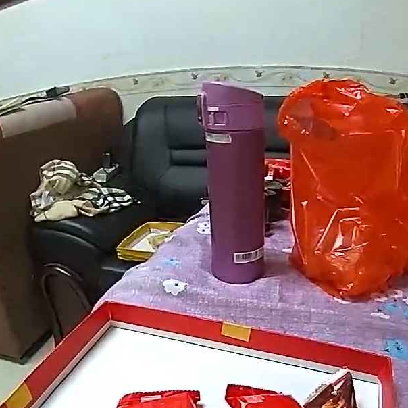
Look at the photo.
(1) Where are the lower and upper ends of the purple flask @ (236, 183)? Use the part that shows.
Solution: (237, 284) and (230, 82)
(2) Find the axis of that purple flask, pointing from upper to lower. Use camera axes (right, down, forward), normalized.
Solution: (0.05, 0.95, 0.31)
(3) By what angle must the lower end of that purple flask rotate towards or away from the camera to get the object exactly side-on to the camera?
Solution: Turn it towards the camera by 16 deg
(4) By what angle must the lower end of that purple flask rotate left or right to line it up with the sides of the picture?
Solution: Turn it left by 2 deg
